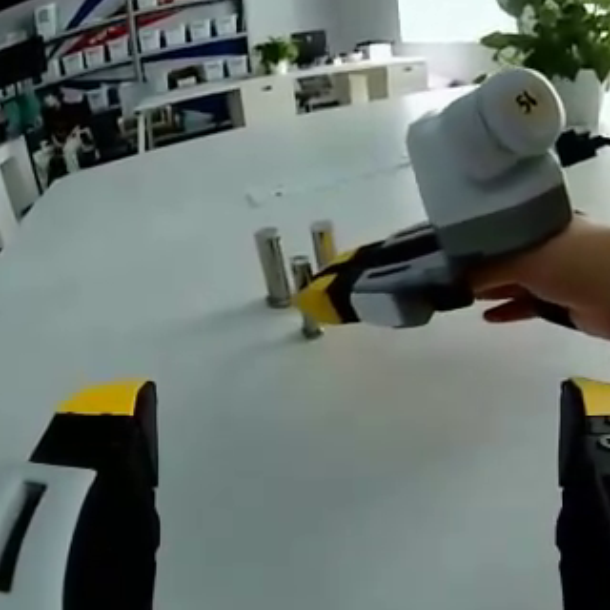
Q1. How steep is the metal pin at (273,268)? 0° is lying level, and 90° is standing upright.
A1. 89°

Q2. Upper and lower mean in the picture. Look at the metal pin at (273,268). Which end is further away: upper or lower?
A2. Lower

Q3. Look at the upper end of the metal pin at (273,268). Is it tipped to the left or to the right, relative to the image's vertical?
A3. Left

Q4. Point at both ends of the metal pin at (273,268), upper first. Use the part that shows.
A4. (264,227) and (282,308)

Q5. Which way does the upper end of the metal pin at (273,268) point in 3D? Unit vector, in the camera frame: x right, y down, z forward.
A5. x=-0.16, y=-0.80, z=-0.58

